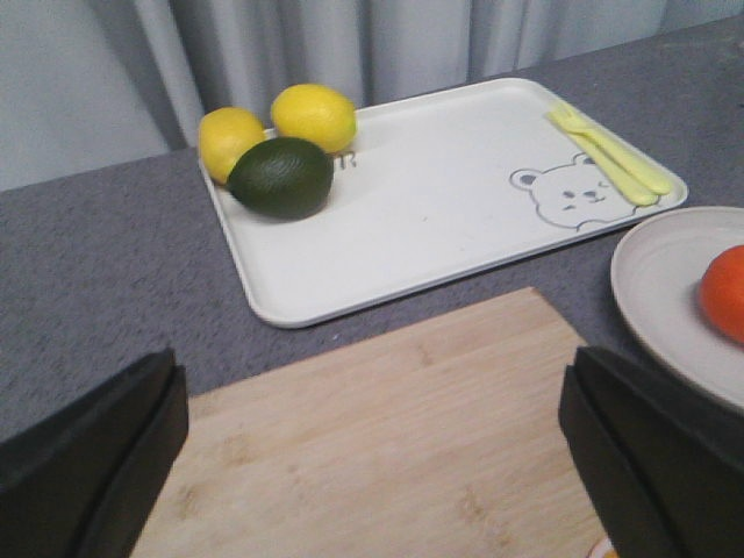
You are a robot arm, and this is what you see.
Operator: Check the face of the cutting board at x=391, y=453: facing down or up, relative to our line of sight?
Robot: Up
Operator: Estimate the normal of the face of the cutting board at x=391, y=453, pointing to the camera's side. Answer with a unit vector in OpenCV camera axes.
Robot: [-0.01, -0.71, -0.71]
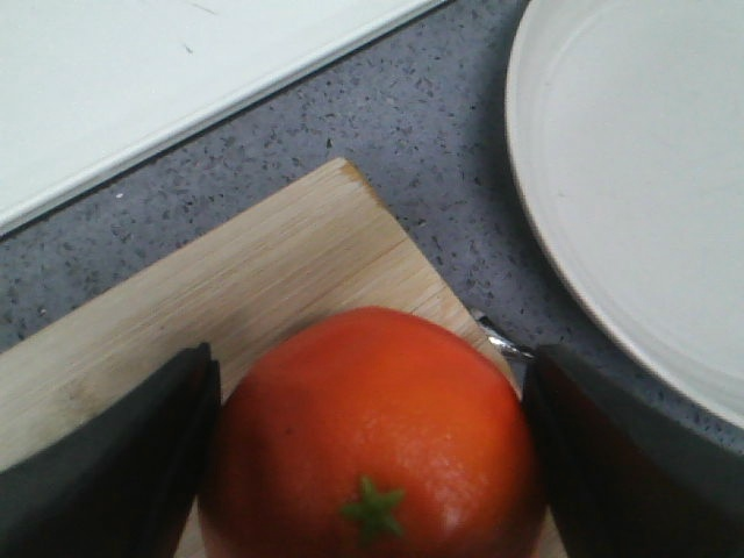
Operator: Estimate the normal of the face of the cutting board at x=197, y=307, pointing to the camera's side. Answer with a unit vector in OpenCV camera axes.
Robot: [0.13, -0.27, -0.95]
